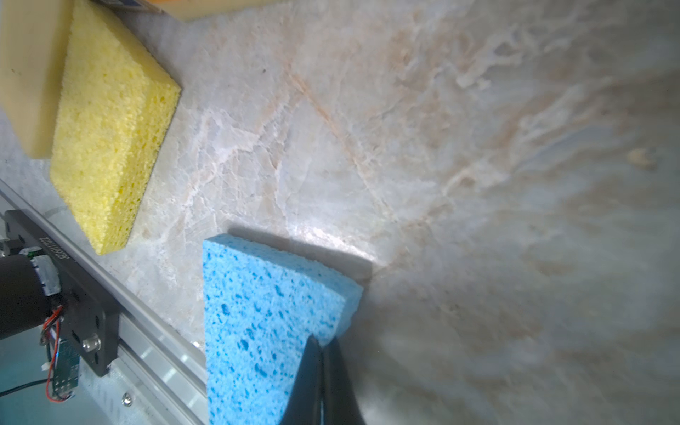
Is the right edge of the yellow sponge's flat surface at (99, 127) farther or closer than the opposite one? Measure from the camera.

closer

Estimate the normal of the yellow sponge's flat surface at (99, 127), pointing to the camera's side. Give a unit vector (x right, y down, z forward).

[-0.36, 0.15, -0.92]

